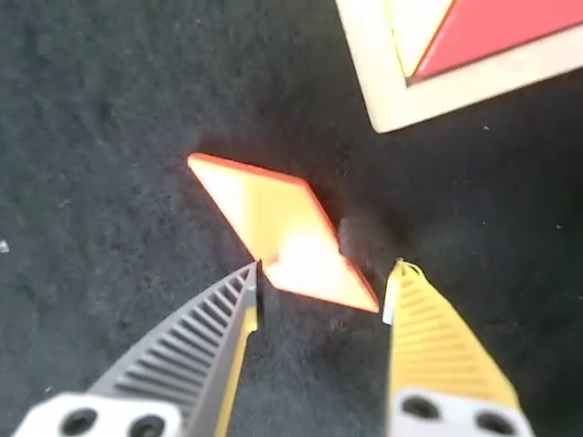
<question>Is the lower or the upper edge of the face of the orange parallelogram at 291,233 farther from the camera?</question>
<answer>Lower</answer>
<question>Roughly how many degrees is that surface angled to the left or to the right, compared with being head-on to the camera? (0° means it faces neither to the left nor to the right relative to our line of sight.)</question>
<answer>5° left</answer>
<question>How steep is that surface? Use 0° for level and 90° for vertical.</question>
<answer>7°</answer>
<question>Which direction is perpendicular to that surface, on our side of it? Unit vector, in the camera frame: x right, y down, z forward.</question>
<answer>x=-0.08, y=0.45, z=-0.89</answer>
